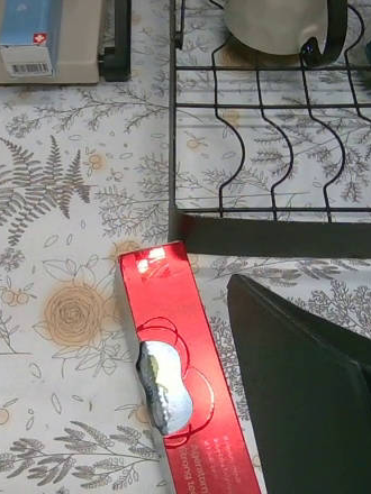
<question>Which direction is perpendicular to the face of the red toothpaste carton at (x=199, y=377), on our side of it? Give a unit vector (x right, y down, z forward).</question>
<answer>(0.09, -0.40, -0.91)</answer>
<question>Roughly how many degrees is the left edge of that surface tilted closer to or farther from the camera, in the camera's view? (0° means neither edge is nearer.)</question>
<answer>7° closer.</answer>
